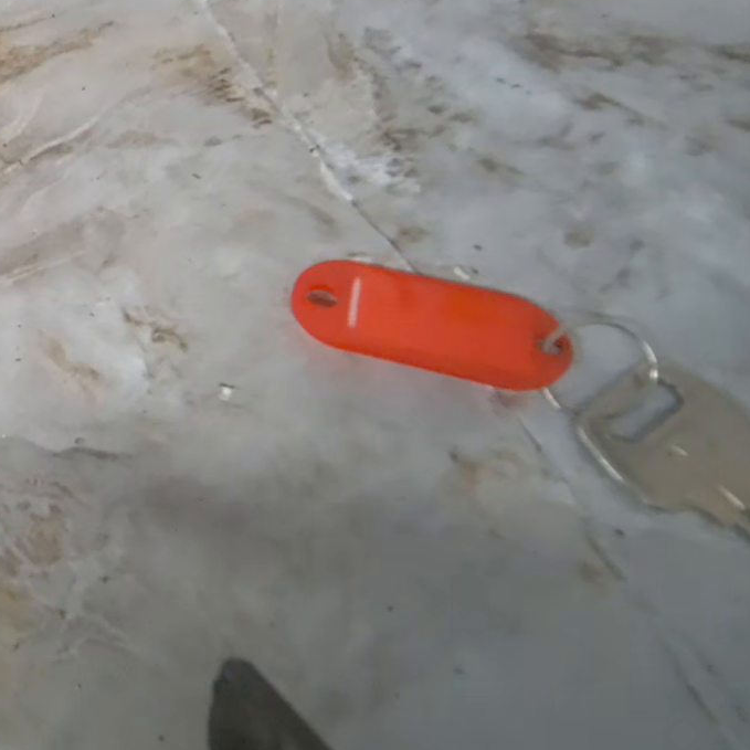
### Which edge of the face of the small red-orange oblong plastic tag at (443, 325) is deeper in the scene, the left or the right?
The right edge.

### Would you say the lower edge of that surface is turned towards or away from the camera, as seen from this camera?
Towards the camera.

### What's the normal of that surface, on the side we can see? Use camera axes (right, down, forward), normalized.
x=0.20, y=-0.46, z=-0.86

